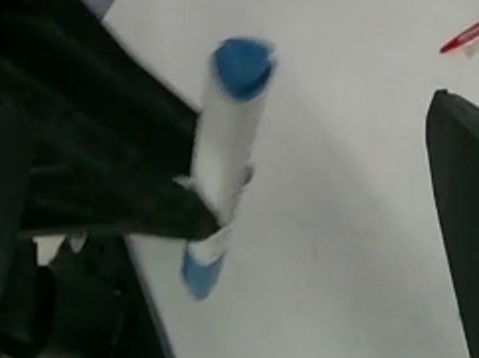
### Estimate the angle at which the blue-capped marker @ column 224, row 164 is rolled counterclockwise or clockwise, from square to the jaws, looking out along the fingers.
7 degrees CW.

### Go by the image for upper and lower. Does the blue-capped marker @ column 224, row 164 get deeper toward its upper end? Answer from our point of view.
No.

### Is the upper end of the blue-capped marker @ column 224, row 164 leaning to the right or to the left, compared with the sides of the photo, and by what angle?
8 degrees right.

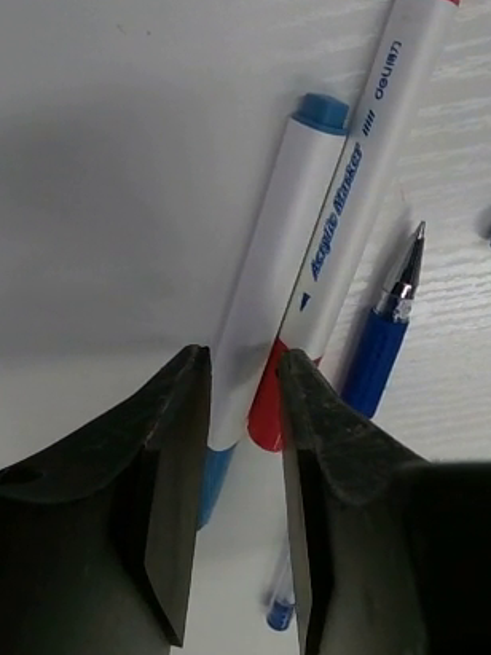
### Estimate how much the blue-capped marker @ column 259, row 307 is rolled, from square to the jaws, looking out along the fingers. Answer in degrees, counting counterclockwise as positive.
-18

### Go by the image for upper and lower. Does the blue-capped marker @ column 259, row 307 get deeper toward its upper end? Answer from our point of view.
No.

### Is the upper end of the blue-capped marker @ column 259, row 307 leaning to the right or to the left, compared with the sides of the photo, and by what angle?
16 degrees right.

